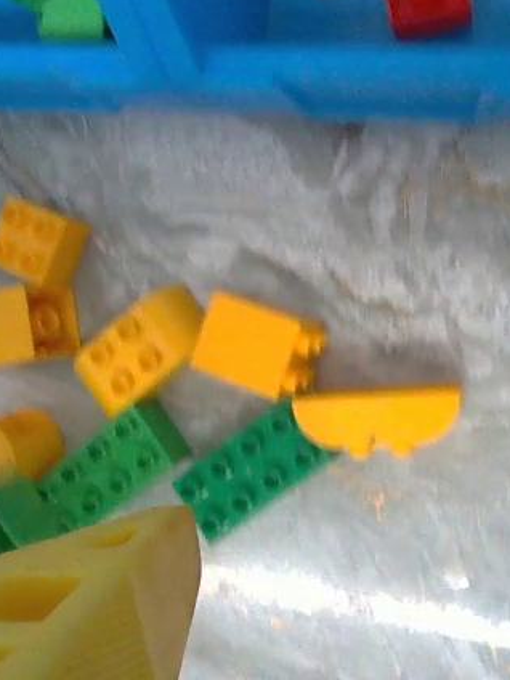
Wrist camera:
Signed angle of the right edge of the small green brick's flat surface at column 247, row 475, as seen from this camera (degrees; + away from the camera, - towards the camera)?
-24
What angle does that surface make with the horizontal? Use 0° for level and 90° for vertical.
3°
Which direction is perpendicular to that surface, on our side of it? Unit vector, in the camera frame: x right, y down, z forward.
x=-0.39, y=-0.01, z=-0.92
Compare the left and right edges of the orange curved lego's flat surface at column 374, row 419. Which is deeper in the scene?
the left edge
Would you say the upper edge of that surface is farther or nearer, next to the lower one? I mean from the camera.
nearer
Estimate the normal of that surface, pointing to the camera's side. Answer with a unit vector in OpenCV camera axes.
x=-0.37, y=0.09, z=-0.93
